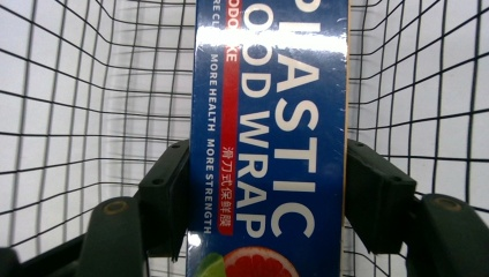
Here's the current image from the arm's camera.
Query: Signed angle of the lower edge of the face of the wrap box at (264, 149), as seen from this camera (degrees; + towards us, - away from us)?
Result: -2
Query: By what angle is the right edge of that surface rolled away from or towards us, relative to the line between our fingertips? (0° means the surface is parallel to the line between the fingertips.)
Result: 4 degrees towards
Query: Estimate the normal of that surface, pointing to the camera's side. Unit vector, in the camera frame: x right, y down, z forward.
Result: x=-0.07, y=-0.01, z=-1.00
